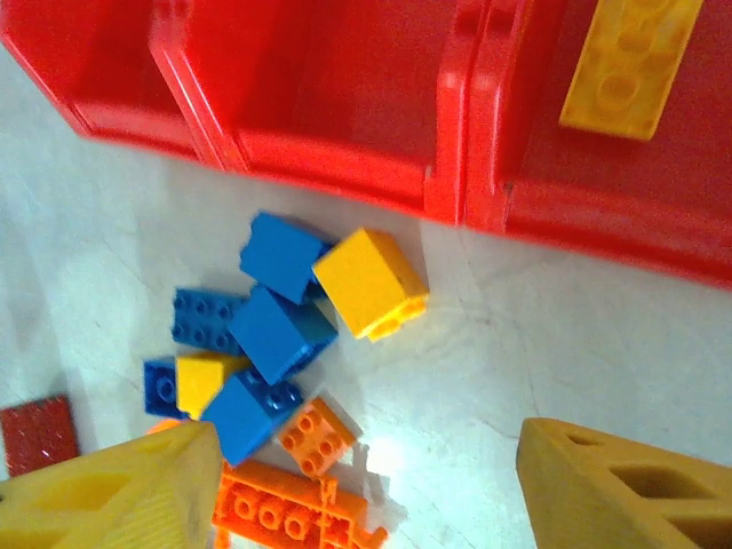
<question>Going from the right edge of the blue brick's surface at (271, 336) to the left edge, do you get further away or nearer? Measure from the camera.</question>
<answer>Further away.</answer>
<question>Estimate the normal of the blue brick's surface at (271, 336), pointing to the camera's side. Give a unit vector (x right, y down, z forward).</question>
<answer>x=-0.40, y=0.05, z=-0.91</answer>
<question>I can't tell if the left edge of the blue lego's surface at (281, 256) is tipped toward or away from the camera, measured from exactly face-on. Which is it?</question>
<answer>Away from the camera.</answer>
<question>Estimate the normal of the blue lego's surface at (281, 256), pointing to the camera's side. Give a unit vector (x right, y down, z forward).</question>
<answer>x=-0.39, y=0.01, z=-0.92</answer>
